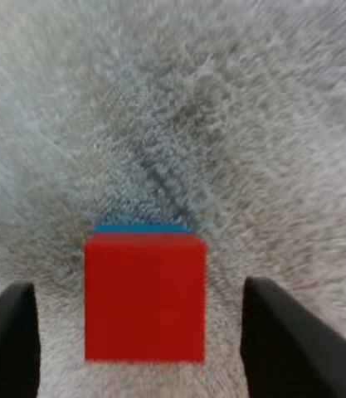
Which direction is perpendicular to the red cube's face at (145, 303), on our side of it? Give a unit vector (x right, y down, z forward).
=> [0.06, 0.03, -1.00]
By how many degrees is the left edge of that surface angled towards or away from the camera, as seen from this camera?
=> 0°
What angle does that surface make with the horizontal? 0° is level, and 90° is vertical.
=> 3°
